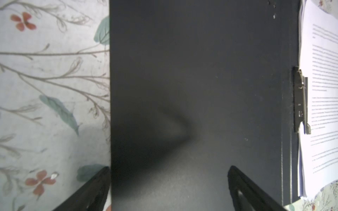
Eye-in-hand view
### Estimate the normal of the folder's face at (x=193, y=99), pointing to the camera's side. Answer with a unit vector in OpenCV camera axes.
x=0.35, y=0.00, z=-0.94

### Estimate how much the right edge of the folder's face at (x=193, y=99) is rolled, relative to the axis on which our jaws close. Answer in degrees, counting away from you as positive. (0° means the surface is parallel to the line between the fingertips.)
20

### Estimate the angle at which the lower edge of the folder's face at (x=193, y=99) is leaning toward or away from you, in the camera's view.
3° toward me

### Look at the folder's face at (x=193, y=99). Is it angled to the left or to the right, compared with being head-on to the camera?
To the right

